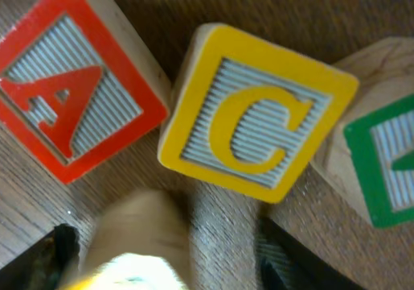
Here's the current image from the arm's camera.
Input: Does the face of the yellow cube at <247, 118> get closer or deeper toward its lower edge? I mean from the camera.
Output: Deeper
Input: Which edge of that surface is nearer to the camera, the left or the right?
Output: The left edge
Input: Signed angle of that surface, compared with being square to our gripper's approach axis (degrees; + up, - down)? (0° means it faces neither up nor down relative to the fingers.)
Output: 2
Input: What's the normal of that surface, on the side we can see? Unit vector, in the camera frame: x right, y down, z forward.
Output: x=0.10, y=0.40, z=-0.91
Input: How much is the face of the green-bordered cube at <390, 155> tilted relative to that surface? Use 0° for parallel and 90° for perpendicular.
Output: 4°
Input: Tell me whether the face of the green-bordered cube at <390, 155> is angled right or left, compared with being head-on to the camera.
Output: Right
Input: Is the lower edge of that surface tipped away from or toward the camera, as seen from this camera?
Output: Away from the camera
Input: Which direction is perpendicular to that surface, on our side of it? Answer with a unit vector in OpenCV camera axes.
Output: x=0.16, y=0.38, z=-0.91
